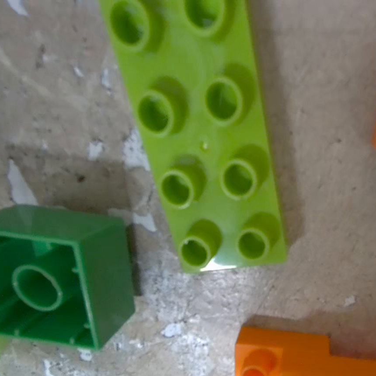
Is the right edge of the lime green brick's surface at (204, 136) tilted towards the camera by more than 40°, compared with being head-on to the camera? Nope
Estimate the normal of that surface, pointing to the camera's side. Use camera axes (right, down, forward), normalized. (-0.40, 0.20, -0.89)
